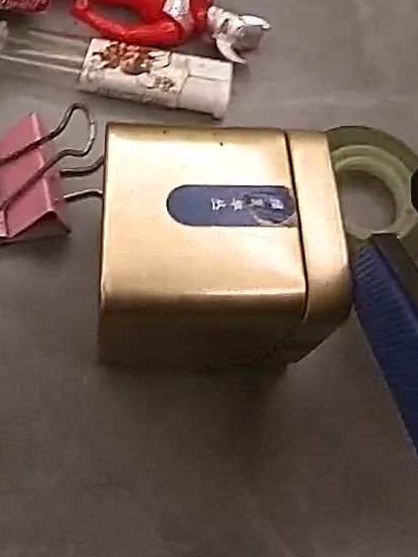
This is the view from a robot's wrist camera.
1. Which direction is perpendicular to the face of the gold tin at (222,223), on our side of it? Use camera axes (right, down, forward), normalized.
[0.17, -0.36, -0.92]
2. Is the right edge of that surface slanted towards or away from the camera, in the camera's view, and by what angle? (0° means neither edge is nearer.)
Away by 12 deg.
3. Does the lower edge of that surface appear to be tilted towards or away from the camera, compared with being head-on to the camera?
Towards.
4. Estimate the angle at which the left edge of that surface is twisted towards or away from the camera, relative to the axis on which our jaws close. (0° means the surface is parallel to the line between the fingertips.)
Towards by 5 deg.
